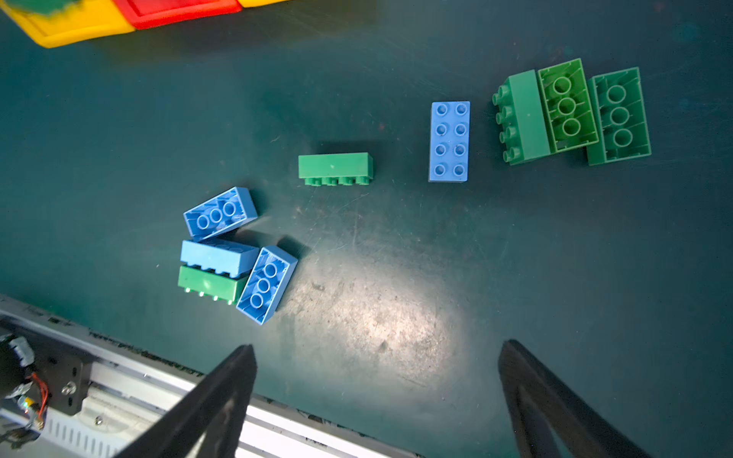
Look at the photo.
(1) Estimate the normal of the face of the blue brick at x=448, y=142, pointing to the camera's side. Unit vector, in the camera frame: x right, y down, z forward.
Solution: [-0.15, 0.07, -0.99]
